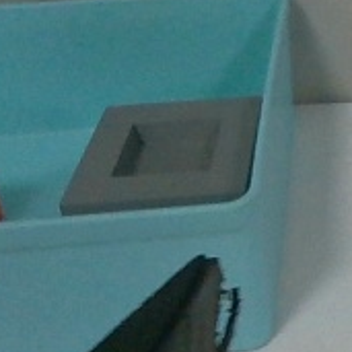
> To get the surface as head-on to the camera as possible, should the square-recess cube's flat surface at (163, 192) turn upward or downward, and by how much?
Turn it 53° down.
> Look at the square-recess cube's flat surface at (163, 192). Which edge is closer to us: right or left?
Right.
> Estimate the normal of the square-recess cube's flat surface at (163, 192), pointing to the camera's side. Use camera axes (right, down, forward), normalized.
x=-0.20, y=-0.79, z=-0.58
